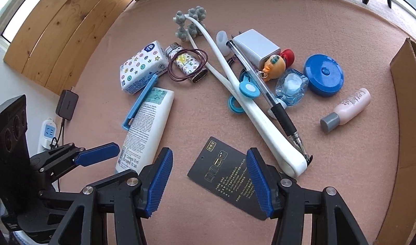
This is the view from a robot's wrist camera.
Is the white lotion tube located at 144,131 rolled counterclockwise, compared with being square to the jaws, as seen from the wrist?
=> No
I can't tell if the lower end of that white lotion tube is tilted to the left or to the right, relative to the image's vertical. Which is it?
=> To the left
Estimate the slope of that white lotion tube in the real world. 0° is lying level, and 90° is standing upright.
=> 4 deg
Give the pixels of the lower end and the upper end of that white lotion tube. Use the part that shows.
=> 127,177 and 165,87
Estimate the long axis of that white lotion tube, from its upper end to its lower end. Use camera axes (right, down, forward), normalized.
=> [-0.34, 0.91, -0.24]
